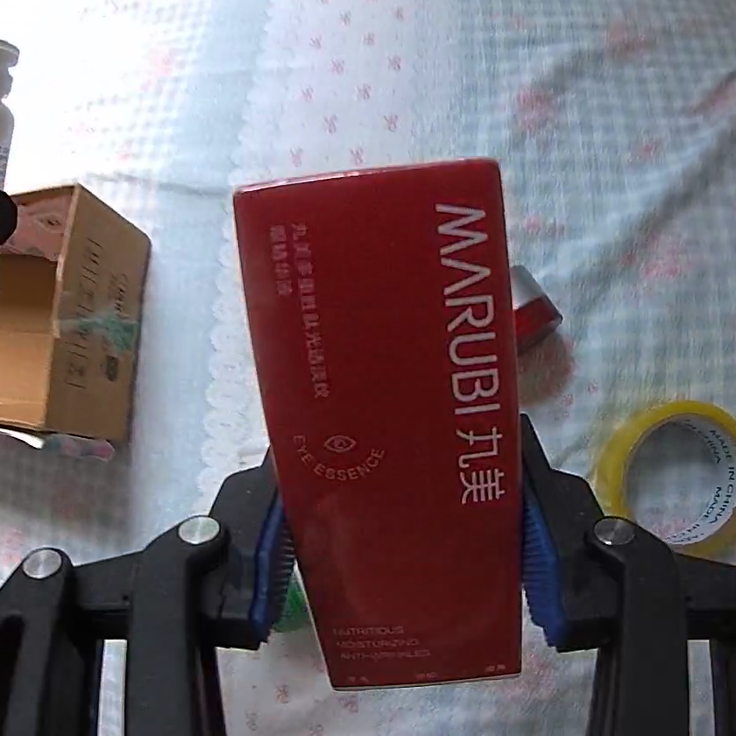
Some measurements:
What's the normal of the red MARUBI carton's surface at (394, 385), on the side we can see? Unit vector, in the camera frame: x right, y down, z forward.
(-0.09, 0.28, -0.96)

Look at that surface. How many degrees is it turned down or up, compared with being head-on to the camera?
Down by 18°.

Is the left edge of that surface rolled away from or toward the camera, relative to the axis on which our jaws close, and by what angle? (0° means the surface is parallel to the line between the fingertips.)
Away by 1°.

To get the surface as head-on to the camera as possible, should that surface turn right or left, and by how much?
Turn it right by 2°.

